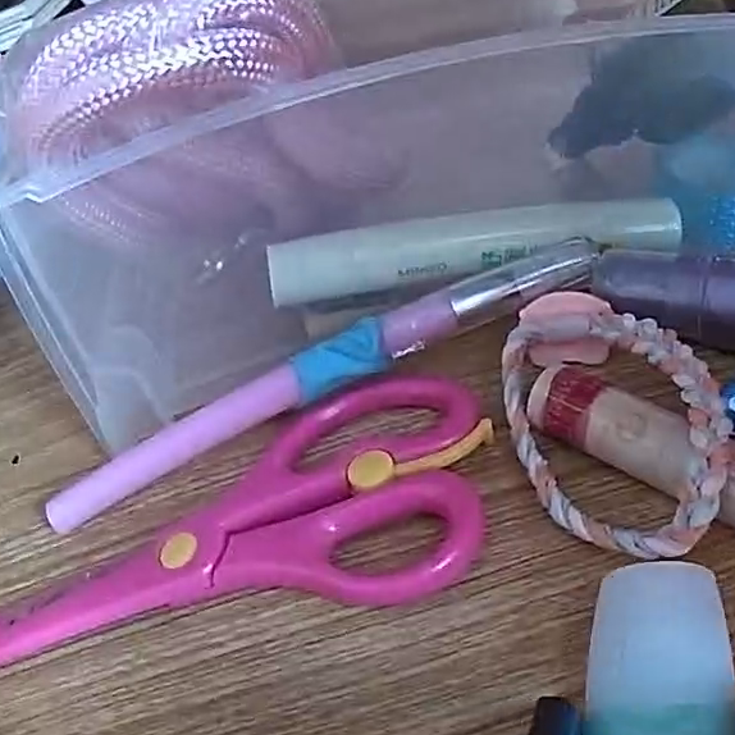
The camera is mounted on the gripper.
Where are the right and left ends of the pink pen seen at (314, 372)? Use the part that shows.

(597, 248) and (49, 523)

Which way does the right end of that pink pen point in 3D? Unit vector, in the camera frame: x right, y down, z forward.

x=0.91, y=-0.42, z=-0.04

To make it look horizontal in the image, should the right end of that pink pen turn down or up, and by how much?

turn it down by 27 degrees

